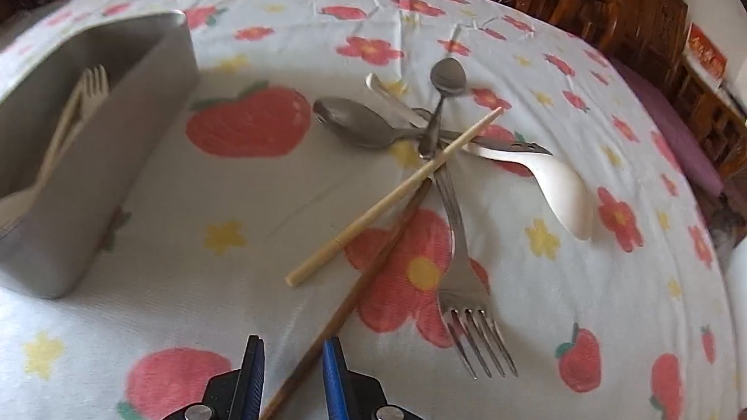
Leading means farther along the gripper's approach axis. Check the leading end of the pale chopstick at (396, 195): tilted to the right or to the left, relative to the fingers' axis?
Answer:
Right
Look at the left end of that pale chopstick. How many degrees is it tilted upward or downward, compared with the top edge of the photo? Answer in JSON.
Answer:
{"direction": "down", "degrees": 39}
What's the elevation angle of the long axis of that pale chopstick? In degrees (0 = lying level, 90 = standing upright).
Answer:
2 deg
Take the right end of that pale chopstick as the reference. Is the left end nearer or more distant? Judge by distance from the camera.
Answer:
Nearer
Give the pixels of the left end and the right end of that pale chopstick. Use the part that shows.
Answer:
(287, 283) and (502, 107)
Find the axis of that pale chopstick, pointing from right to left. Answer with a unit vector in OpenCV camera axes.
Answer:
x=-0.66, y=0.54, z=-0.52
